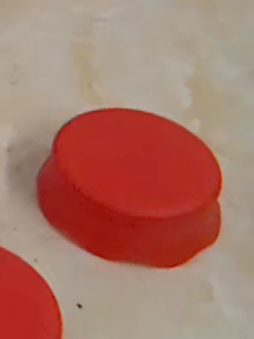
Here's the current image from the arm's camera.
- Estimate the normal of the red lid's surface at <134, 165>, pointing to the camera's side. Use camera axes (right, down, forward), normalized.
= (0.19, -0.65, -0.74)
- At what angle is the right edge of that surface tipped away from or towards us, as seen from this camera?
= 15° away from us
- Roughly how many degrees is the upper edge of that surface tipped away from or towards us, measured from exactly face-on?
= 42° away from us
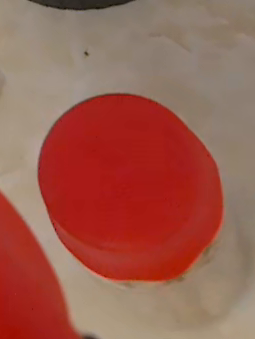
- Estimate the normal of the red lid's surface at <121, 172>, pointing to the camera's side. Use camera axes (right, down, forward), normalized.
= (-0.13, -0.29, -0.95)
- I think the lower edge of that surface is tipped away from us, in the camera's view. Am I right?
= nope
